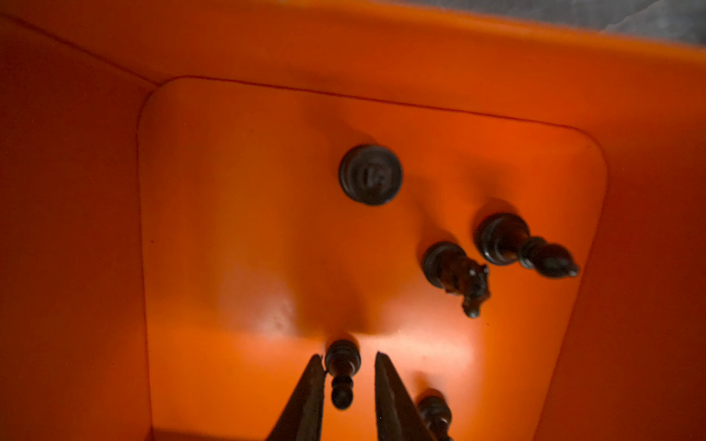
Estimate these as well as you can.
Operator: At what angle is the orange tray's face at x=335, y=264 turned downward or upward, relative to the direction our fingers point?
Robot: Upward by 15 deg.
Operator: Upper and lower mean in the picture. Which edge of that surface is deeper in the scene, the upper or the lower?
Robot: The lower edge.
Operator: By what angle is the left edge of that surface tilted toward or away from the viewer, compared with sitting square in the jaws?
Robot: Away from the viewer by 1 deg.
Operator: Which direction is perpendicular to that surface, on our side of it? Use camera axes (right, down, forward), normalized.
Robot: (0.01, 0.19, -0.98)
